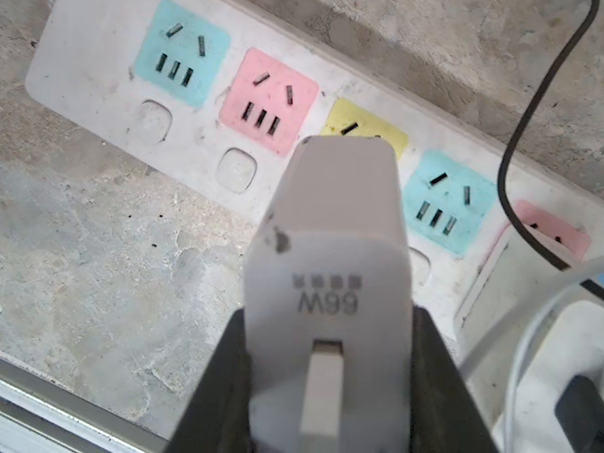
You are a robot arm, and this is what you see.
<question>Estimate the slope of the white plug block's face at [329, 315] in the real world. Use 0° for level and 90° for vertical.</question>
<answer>0 deg</answer>
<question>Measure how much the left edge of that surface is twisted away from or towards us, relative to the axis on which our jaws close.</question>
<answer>6 deg away</answer>
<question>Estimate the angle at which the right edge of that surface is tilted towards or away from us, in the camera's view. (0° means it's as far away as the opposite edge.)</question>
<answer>7 deg towards</answer>
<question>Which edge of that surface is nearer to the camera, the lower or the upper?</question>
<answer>upper</answer>
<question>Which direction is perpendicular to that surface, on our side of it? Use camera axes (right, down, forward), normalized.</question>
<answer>(-0.15, 0.40, -0.91)</answer>
